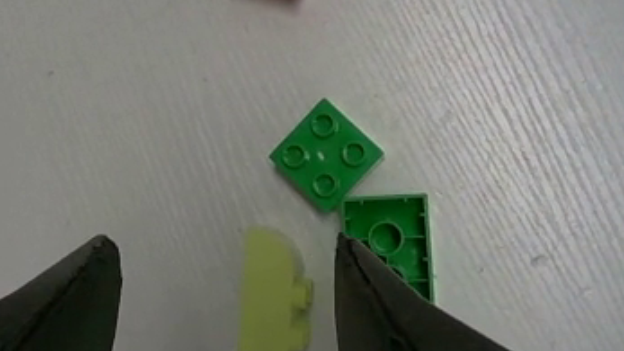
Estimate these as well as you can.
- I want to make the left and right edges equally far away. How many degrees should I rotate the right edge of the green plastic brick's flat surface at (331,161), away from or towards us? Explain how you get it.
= Normal (right, down, forward): x=-0.11, y=-0.07, z=-0.99
Result: Turn it 5 degrees away from us
